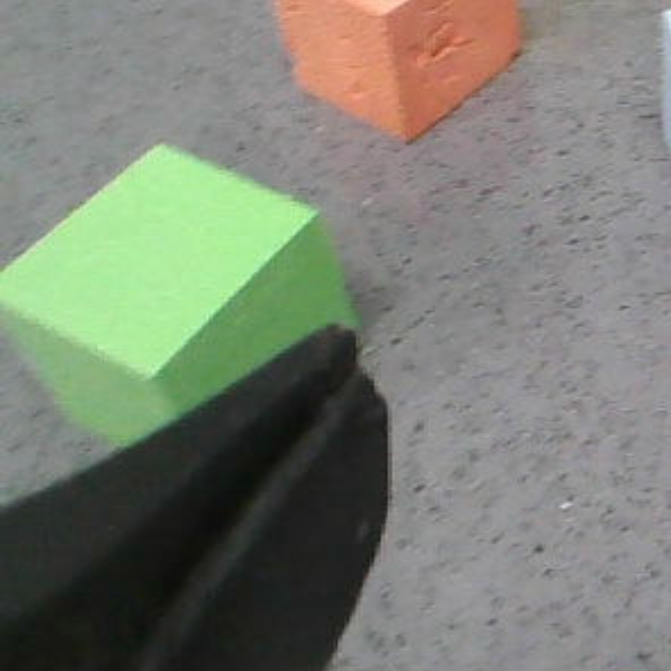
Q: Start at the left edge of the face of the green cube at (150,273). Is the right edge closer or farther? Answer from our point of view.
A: closer
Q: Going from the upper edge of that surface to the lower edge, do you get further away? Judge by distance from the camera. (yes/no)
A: no
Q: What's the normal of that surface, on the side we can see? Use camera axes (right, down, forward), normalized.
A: [-0.25, -0.58, -0.78]
